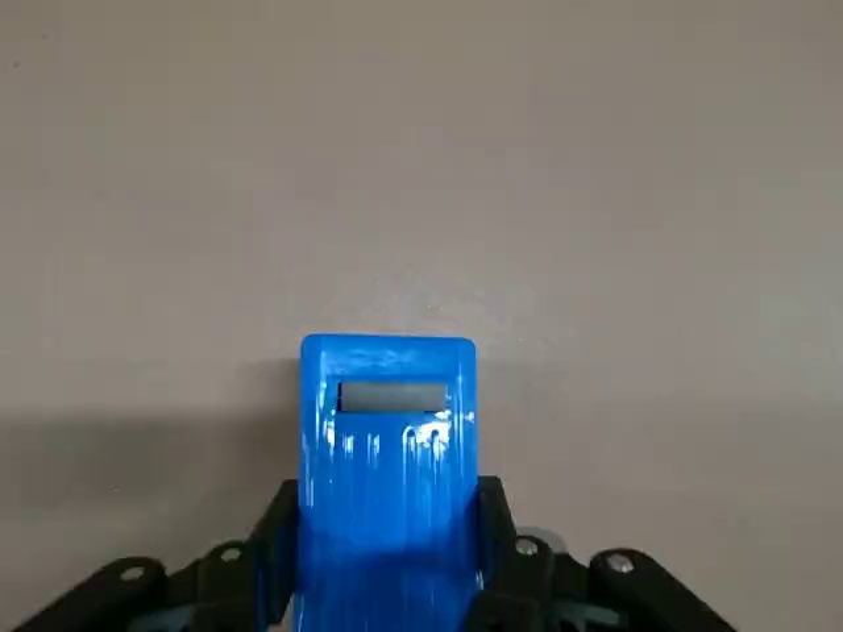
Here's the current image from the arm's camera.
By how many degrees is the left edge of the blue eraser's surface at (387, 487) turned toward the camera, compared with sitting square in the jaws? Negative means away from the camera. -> 7
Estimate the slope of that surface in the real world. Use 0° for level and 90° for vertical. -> 4°
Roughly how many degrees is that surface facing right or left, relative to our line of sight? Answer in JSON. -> {"direction": "right", "degrees": 3}
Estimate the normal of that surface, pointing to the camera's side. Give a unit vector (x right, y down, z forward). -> [0.11, -0.11, -0.99]
